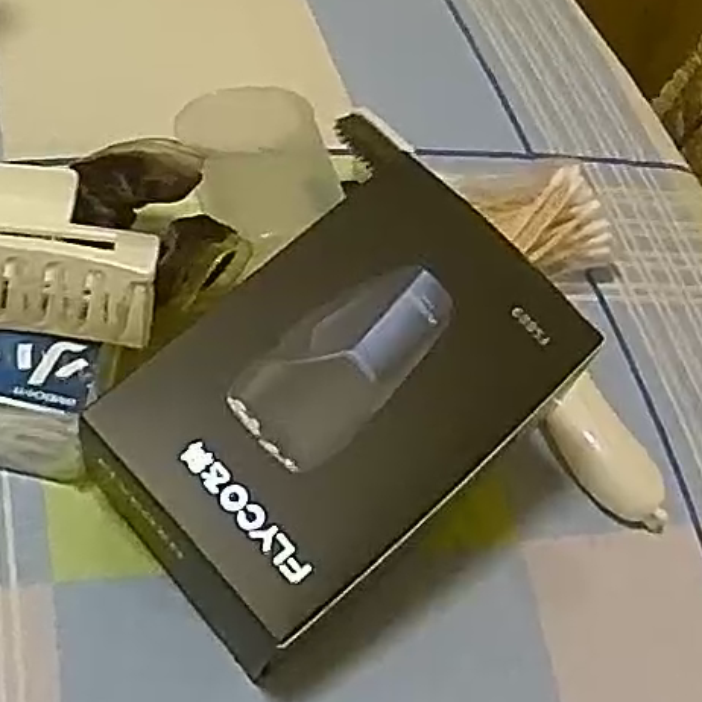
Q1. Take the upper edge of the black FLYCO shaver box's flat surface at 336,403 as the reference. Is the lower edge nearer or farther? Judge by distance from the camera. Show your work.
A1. Normal (right, down, forward): [0.15, -0.42, -0.90]
Result: nearer

